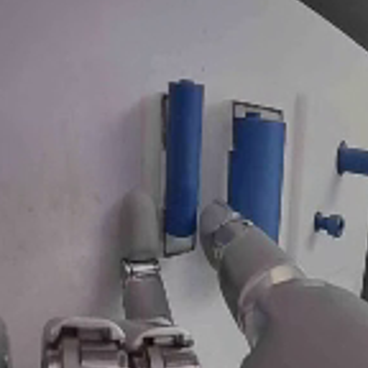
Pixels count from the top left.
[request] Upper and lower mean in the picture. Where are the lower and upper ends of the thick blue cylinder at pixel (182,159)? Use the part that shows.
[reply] (180,236) and (186,80)
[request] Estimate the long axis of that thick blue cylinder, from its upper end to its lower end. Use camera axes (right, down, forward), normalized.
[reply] [-0.04, 0.97, 0.23]
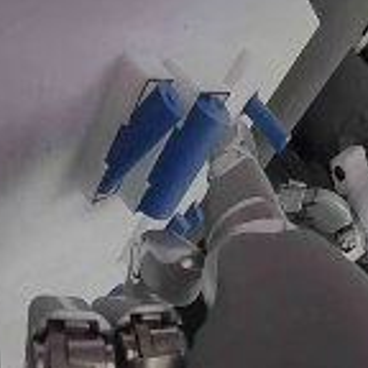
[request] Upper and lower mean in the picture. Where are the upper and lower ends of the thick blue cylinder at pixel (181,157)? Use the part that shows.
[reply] (218,98) and (146,217)
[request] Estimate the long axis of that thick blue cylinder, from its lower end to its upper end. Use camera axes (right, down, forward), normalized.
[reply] [0.55, -0.70, -0.47]
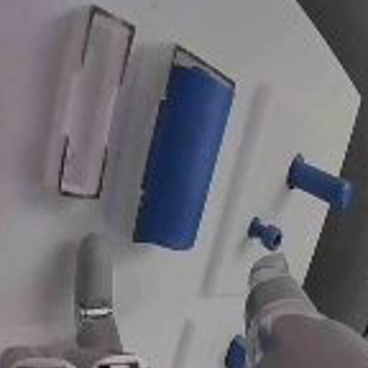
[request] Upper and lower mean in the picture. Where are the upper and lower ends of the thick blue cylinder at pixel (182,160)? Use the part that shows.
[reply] (205,71) and (159,247)
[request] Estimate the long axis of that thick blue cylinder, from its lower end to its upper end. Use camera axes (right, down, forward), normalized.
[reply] [0.31, -0.94, -0.14]
